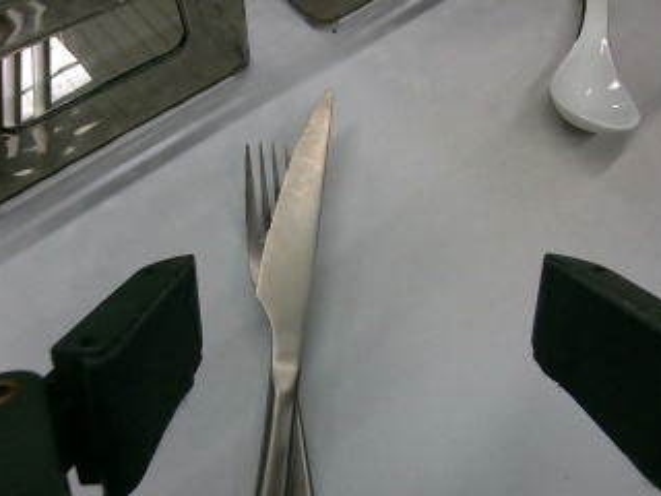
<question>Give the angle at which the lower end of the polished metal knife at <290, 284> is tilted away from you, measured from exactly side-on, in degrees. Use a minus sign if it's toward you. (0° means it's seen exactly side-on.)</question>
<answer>-13</answer>
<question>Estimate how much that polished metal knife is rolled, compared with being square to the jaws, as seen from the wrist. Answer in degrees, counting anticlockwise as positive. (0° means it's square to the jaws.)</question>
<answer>-6</answer>
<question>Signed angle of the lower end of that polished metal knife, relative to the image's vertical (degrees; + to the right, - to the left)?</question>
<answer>-6</answer>
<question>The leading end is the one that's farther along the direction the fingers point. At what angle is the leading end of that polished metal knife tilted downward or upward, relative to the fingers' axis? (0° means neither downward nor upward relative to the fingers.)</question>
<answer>Up by 57°</answer>
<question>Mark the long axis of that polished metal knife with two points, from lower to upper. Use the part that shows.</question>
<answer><268, 495> and <312, 89></answer>
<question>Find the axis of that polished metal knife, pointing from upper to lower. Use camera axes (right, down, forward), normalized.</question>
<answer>x=-0.08, y=0.96, z=-0.28</answer>
